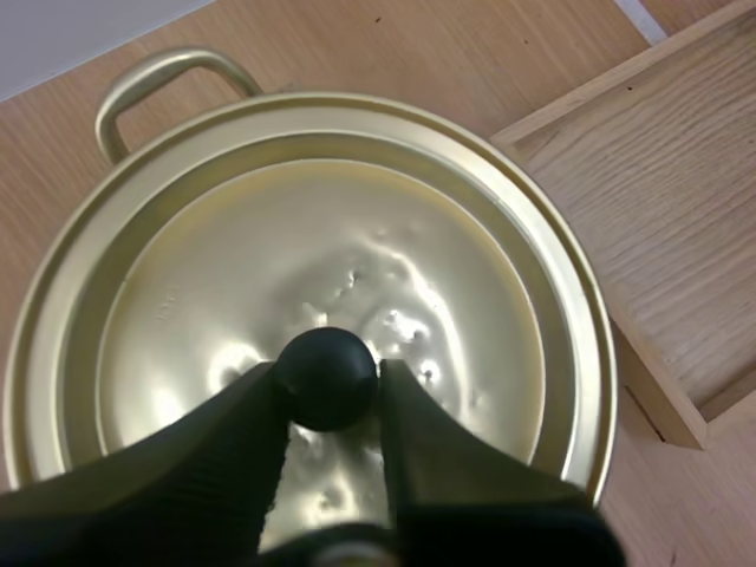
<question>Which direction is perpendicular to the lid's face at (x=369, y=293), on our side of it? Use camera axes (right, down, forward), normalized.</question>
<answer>x=0.04, y=-0.11, z=-0.99</answer>
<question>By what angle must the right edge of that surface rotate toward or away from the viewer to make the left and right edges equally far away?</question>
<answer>turn it toward the viewer by 1°</answer>
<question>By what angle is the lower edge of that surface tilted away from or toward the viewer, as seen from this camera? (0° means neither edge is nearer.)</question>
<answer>toward by 5°</answer>
